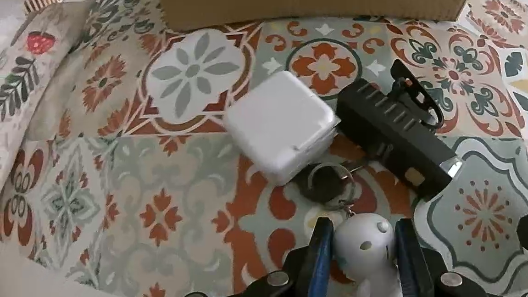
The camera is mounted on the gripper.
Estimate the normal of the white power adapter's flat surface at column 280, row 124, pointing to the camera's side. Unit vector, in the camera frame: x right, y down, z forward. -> (-0.20, -0.40, -0.90)
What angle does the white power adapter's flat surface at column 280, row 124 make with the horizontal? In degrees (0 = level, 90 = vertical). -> 2°
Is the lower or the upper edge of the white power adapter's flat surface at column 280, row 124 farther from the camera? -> upper
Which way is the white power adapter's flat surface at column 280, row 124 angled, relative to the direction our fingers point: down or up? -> up
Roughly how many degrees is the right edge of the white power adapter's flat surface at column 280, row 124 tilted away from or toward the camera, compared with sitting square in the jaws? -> away by 6°
